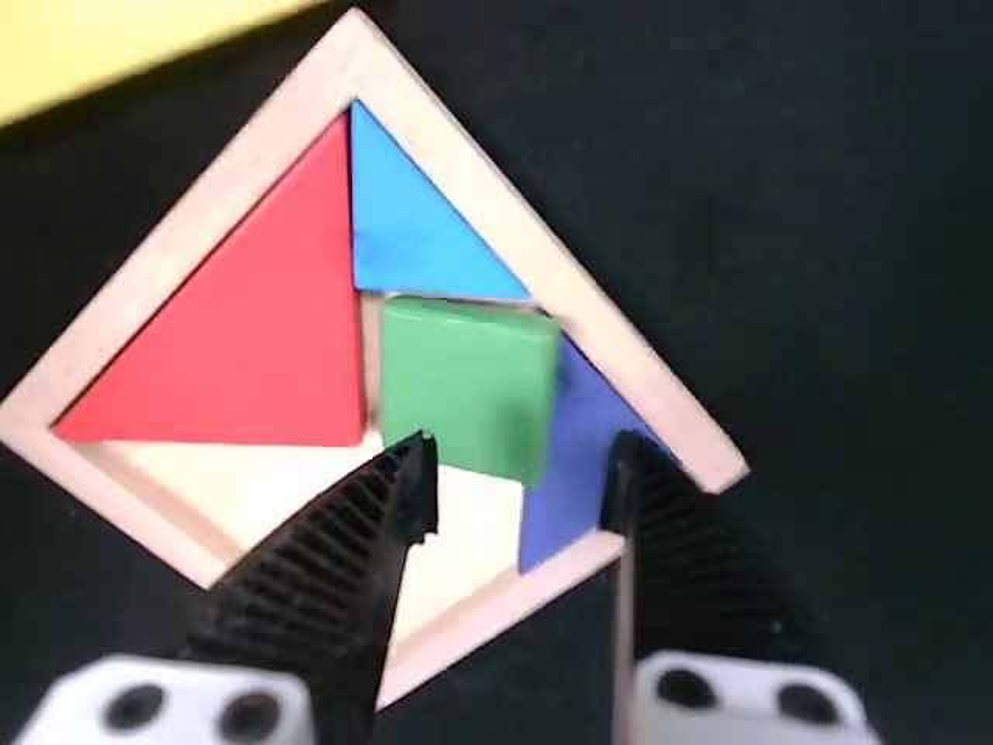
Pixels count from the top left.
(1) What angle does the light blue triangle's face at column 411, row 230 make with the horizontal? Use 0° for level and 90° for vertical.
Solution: 3 degrees
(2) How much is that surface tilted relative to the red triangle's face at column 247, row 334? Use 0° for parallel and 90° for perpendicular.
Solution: 3 degrees
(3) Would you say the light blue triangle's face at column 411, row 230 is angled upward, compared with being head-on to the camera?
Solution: no
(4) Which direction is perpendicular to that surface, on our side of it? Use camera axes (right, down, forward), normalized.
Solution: [0.03, 0.41, -0.91]
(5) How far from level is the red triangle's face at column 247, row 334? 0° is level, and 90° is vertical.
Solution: 1 degree
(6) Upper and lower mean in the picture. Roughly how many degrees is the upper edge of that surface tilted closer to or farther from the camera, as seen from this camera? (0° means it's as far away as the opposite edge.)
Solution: 25 degrees closer
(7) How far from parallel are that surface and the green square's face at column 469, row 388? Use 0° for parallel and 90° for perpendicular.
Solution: 6 degrees
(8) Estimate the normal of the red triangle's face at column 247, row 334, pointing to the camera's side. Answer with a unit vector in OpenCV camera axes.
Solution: [0.00, 0.45, -0.89]
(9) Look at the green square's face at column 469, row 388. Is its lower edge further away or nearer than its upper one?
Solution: further away
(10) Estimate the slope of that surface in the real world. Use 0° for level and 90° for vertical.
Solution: 7 degrees
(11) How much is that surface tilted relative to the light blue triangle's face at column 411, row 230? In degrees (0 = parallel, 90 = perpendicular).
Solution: 8 degrees
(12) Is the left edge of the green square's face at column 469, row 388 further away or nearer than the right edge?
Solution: further away
